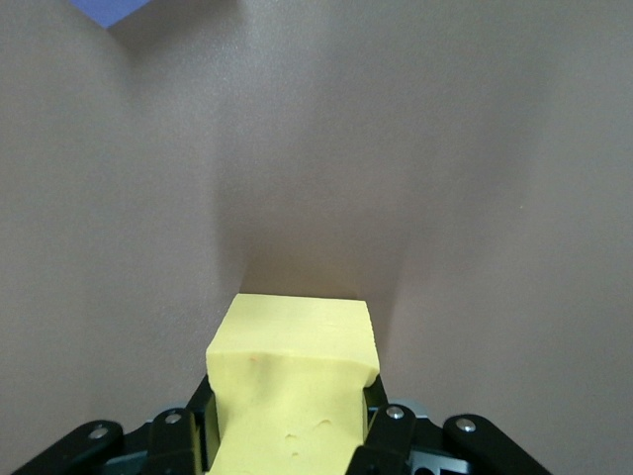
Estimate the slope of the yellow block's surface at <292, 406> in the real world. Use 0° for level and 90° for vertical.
6 deg
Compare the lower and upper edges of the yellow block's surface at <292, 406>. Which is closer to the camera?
the upper edge
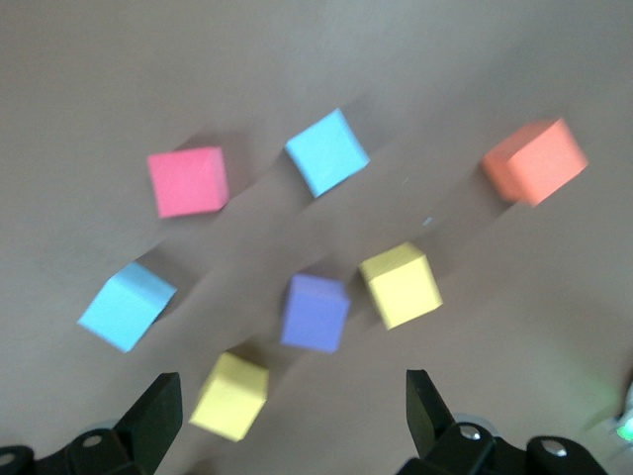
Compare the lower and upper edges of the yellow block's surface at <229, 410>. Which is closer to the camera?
the upper edge
